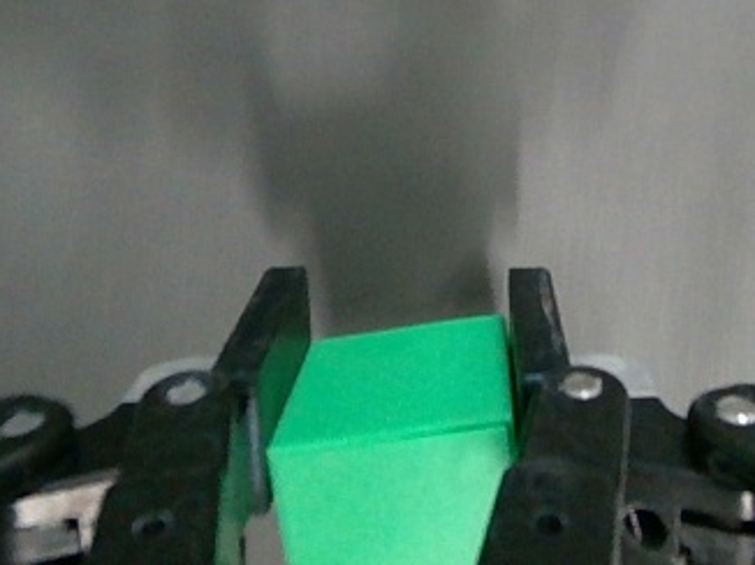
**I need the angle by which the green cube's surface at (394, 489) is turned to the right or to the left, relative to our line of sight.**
5 deg left

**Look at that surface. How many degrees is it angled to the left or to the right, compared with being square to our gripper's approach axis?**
0 deg

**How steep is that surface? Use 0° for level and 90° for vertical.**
4 deg

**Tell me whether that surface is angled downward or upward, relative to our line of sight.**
down

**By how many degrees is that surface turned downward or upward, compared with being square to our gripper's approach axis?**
0 deg

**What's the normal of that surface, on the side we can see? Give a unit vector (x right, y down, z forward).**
(-0.09, 0.36, -0.93)

